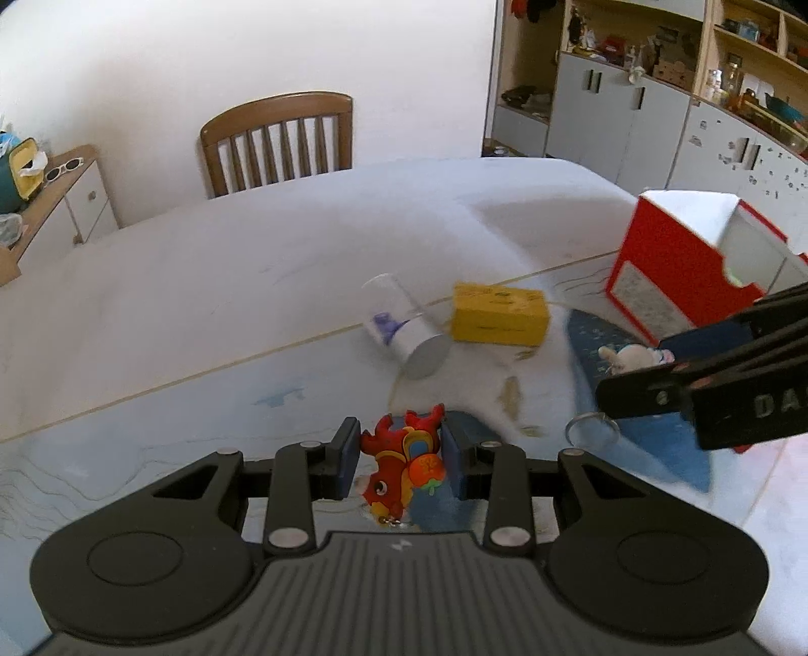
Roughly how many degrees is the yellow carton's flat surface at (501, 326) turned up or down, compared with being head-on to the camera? down by 38°
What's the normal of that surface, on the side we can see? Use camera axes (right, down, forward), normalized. x=-0.09, y=0.62, z=-0.78
